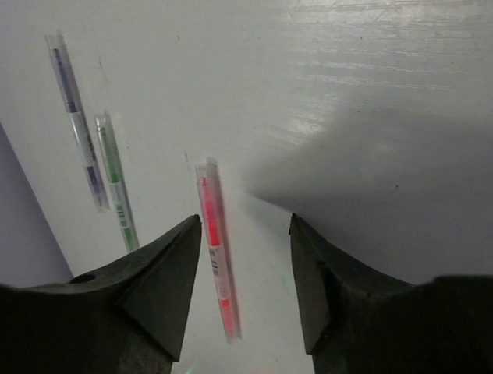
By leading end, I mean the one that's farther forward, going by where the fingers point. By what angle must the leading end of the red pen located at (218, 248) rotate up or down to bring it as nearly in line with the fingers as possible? turn it 67° down
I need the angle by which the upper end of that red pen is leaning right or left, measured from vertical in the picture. 9° left
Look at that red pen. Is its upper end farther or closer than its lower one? closer
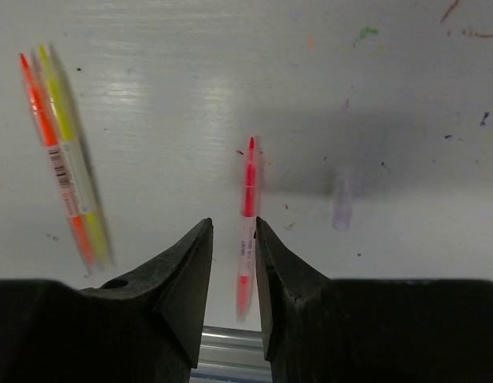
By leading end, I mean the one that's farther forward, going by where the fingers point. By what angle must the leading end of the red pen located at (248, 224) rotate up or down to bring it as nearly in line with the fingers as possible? turn it 74° down
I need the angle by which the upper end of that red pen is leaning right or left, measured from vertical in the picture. 2° right
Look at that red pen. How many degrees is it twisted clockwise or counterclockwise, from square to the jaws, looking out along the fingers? 2° clockwise
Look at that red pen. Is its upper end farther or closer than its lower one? closer
